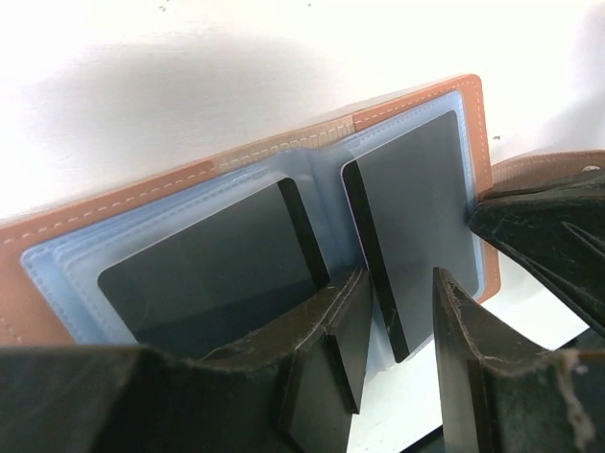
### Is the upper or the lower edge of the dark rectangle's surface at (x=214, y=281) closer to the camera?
upper

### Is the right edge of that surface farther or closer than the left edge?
farther

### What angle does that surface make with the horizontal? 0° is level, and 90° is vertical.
5 degrees

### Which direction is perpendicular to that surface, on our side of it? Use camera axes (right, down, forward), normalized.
x=0.38, y=0.19, z=-0.90

